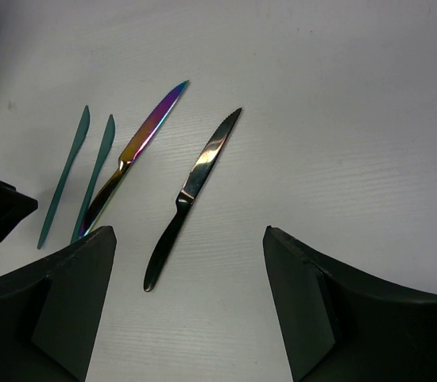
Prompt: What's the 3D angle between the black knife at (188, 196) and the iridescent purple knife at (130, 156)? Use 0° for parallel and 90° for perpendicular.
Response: 10°.

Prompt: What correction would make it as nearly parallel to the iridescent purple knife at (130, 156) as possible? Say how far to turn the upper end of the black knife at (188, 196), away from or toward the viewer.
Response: Turn it 3° toward the viewer.

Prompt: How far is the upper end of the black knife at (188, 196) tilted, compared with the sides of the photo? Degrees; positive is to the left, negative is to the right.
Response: -27

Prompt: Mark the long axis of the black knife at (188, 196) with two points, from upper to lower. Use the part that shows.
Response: (234, 105) and (142, 289)

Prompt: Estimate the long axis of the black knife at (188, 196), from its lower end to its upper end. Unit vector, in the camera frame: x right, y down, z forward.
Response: [0.45, -0.89, -0.05]

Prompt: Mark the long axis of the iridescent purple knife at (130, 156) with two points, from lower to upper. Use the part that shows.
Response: (78, 235) and (183, 77)

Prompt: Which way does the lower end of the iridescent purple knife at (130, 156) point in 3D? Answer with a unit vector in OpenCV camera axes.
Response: [-0.59, 0.80, 0.10]

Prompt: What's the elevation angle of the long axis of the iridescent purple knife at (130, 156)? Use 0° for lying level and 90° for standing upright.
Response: 1°.

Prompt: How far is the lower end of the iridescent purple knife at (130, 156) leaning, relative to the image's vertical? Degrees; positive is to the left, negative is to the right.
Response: 34

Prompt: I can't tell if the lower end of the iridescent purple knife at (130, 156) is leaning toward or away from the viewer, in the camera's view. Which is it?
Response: Away.

